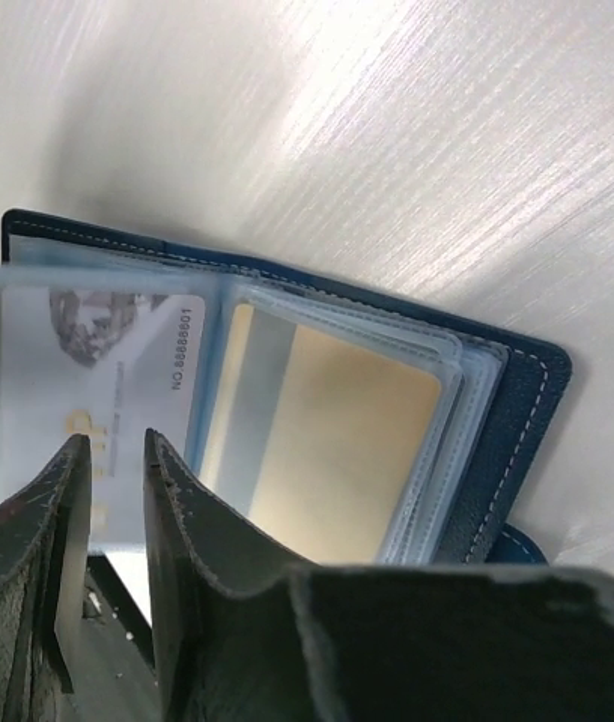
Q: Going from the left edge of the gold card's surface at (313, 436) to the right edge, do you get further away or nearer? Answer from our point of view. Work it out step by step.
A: Normal (right, down, forward): x=-0.49, y=0.23, z=-0.84
Result: Nearer.
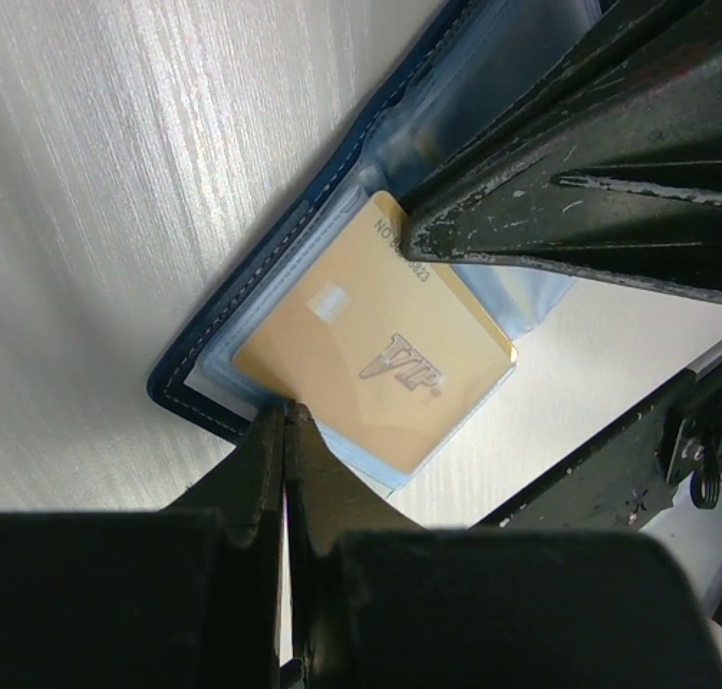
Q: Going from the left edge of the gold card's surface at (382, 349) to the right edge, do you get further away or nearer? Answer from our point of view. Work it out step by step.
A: Normal (right, down, forward): x=0.45, y=0.44, z=-0.78
Result: Further away.
